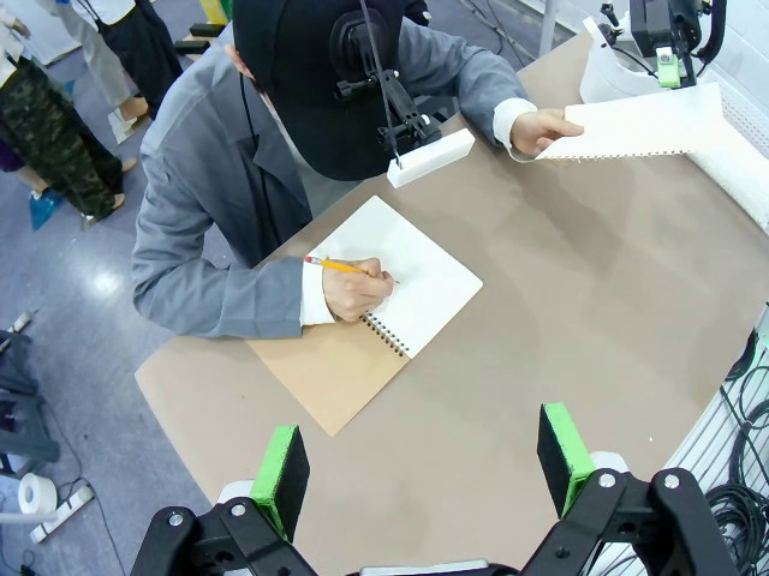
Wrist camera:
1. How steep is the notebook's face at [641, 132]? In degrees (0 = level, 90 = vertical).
42 degrees
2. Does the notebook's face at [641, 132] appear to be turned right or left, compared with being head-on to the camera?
left
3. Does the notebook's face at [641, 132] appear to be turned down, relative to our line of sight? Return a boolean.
false
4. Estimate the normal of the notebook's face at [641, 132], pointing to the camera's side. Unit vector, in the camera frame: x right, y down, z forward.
x=-0.68, y=-0.50, z=-0.54
